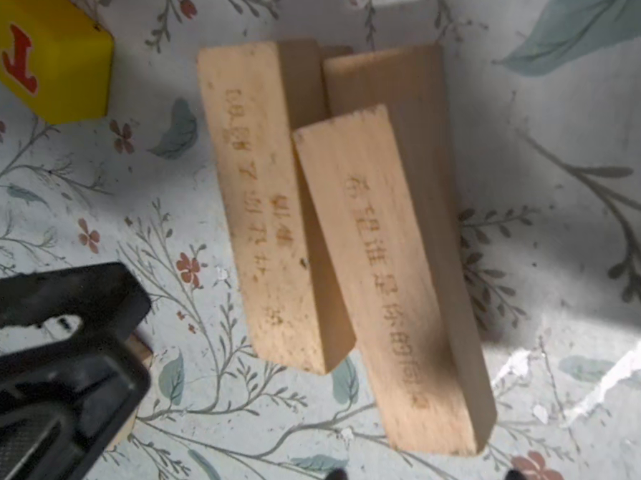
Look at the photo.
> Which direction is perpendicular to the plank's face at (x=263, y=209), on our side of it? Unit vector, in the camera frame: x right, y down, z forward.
(-0.60, 0.34, -0.72)
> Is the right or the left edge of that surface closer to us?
Right.
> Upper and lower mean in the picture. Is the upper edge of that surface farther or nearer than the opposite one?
Nearer.
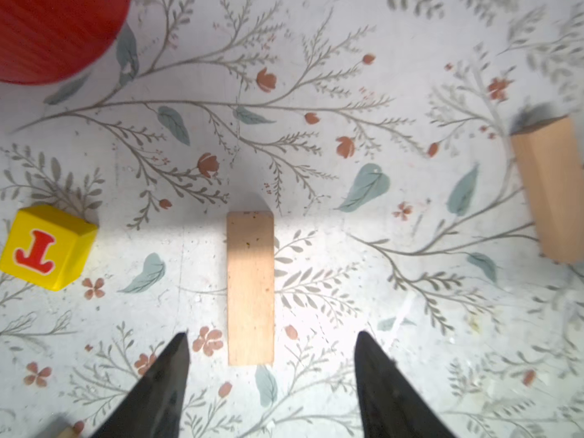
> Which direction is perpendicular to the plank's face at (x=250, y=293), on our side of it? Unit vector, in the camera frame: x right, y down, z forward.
(0.15, 0.17, -0.97)
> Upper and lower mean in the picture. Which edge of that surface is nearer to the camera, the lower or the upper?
Upper.
